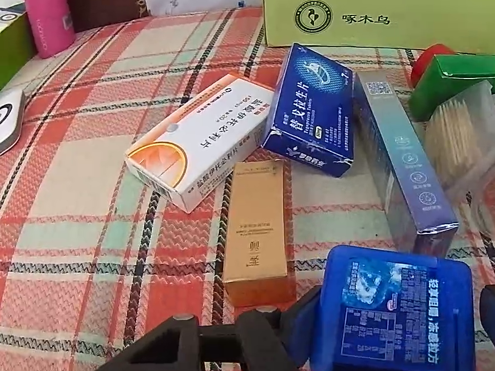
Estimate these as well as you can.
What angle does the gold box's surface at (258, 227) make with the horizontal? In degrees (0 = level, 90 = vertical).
3 deg
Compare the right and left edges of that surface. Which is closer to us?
The right edge
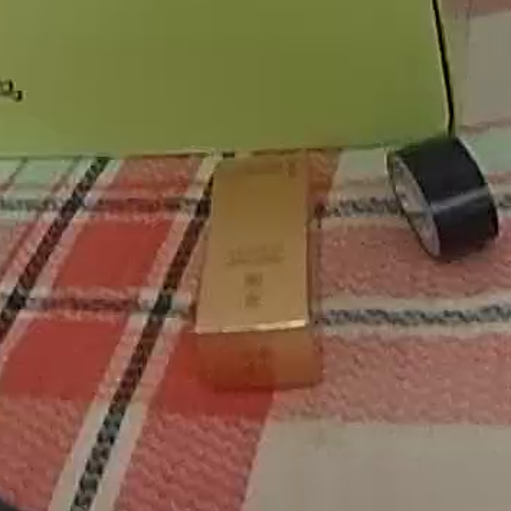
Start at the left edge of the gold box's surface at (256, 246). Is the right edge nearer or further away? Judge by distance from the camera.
Nearer
